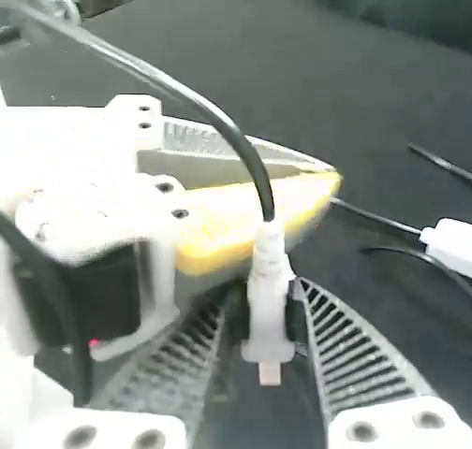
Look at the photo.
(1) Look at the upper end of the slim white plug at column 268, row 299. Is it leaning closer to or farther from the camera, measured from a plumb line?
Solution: farther from the camera
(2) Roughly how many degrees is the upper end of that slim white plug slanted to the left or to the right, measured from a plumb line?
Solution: to the right by 17°
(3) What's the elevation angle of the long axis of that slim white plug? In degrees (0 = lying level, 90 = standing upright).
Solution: 56°
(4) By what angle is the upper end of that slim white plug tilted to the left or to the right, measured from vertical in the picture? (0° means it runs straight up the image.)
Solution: 0°
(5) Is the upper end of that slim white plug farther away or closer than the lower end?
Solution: closer
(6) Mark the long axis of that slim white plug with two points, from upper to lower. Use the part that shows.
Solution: column 268, row 220 and column 267, row 385
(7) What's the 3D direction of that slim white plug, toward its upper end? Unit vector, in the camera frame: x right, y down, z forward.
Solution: (-0.02, -0.95, -0.32)
